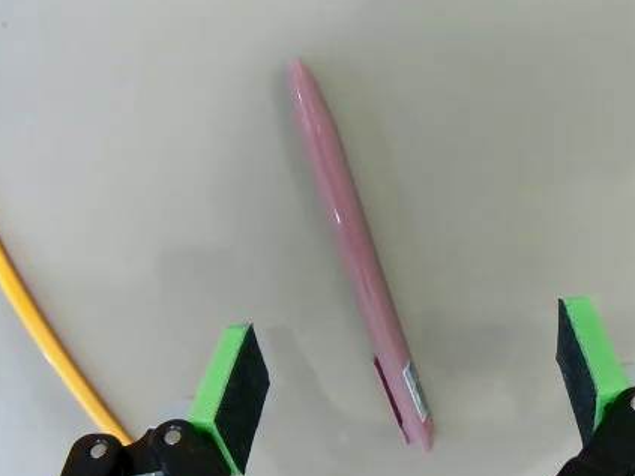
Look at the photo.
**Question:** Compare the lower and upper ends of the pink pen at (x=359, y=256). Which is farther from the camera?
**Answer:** the lower end

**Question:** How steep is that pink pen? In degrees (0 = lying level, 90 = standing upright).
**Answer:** 1 degree

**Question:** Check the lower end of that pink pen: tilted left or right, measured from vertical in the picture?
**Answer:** right

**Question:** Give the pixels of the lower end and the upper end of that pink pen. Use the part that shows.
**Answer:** (x=425, y=450) and (x=298, y=60)

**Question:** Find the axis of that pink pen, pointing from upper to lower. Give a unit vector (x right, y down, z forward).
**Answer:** (0.30, 0.86, 0.42)

